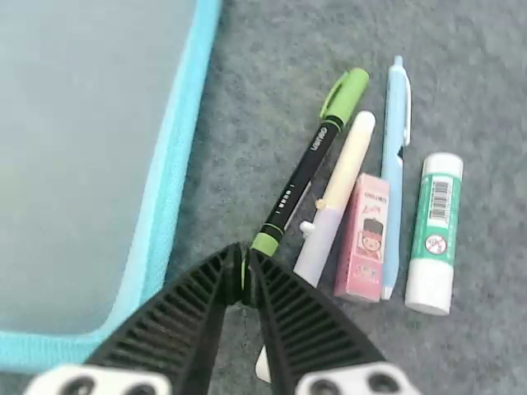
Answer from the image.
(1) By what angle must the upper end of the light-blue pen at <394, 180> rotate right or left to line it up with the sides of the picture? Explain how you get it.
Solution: Ends: upper <400, 56>; lower <390, 300>
Result: turn it left by 2 degrees
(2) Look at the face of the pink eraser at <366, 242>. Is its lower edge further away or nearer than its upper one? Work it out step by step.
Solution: Normal (right, down, forward): (0.20, -0.34, -0.92)
Result: nearer
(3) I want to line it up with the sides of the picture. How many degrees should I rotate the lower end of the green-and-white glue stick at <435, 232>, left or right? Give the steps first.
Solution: Ends: lower <426, 313>; upper <445, 152>
Result: turn it right by 7 degrees
